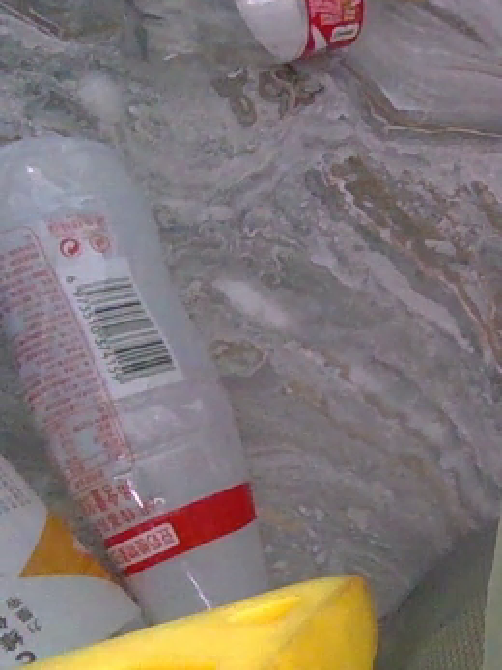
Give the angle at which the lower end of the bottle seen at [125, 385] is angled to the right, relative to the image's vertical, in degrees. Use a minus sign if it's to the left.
20
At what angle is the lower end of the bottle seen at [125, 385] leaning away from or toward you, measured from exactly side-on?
8 deg toward.
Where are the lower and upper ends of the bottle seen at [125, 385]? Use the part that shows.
[208, 614] and [36, 138]
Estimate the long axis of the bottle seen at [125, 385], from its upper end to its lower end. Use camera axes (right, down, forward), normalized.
x=0.31, y=0.94, z=-0.14
